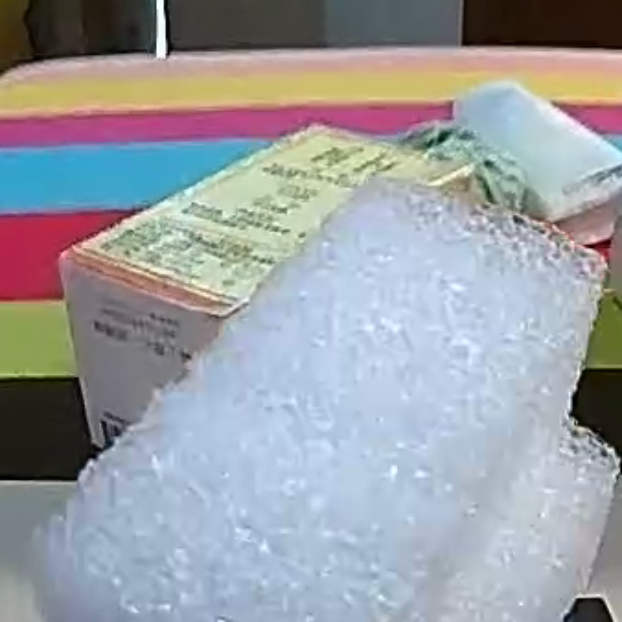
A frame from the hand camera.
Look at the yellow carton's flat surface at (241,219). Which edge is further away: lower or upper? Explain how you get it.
Normal (right, down, forward): x=-0.01, y=-0.86, z=-0.51
Result: The upper edge
